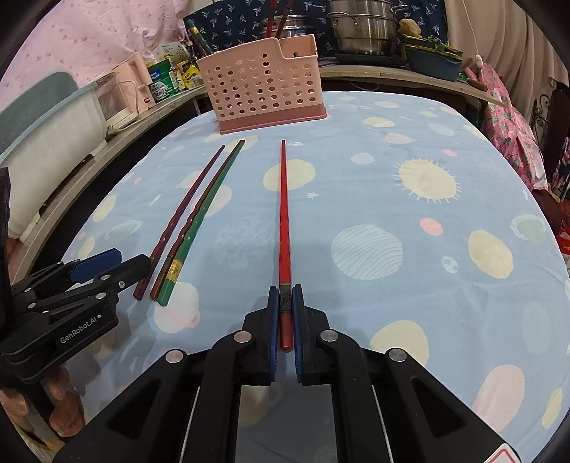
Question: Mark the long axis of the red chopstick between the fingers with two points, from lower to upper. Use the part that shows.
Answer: (286,351) and (283,140)

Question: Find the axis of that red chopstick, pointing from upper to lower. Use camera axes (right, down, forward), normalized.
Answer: [0.01, 0.73, -0.69]

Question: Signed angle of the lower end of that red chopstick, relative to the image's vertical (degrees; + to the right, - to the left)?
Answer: 1

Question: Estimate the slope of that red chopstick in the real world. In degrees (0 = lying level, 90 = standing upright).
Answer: 1°

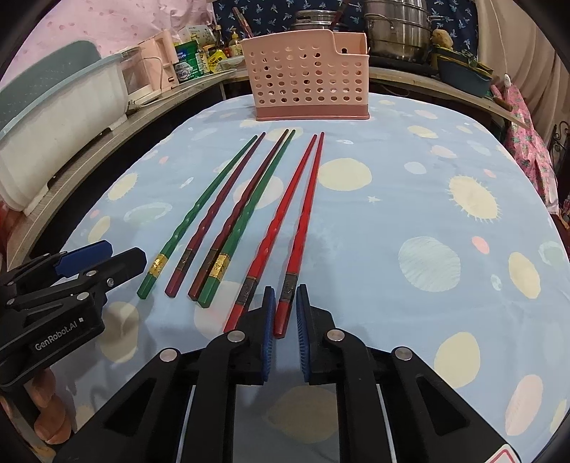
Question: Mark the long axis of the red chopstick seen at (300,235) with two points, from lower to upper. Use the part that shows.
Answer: (276,338) and (322,132)

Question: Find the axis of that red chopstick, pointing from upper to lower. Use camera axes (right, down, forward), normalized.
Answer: [-0.22, 0.75, -0.62]

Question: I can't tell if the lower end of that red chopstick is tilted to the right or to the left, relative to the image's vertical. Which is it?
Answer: to the left

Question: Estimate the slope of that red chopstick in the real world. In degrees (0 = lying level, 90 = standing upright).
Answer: 0°

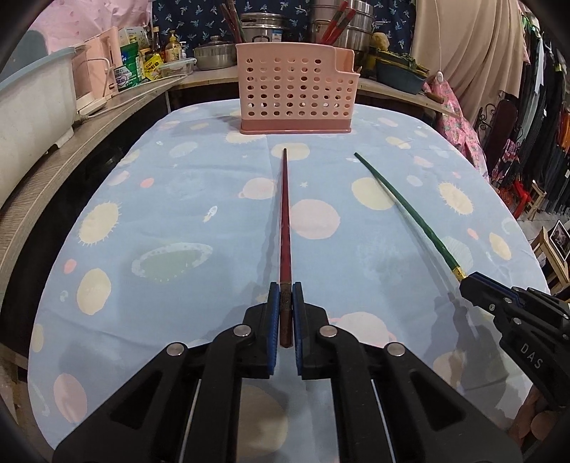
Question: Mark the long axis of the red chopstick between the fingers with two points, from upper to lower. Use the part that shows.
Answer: (284,149) and (286,347)

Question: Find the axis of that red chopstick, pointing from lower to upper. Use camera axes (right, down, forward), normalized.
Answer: [-0.01, -0.66, 0.75]

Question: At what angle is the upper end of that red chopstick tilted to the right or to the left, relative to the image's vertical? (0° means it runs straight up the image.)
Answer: to the left by 1°

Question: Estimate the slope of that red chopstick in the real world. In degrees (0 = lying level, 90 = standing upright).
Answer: 8°

